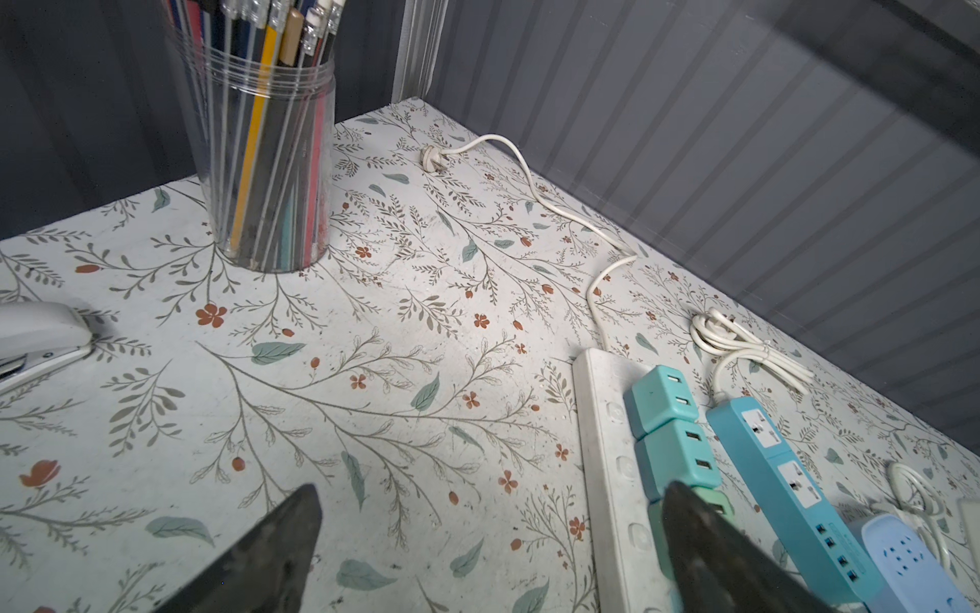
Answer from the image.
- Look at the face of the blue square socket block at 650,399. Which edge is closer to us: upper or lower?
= lower
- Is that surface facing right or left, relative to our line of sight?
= left
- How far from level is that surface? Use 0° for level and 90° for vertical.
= 89°
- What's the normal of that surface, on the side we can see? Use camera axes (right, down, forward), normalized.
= x=-0.93, y=-0.27, z=-0.26
